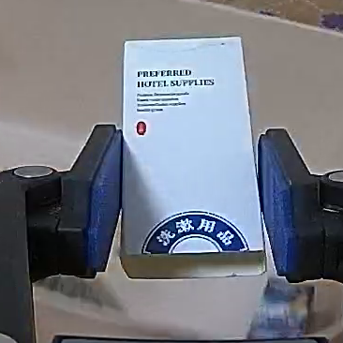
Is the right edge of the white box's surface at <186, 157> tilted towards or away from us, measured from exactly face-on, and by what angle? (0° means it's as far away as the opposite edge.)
Towards by 4 deg

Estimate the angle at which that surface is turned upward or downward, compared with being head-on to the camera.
Up by 29 deg

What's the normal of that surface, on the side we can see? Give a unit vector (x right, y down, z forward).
[-0.07, -0.47, -0.88]

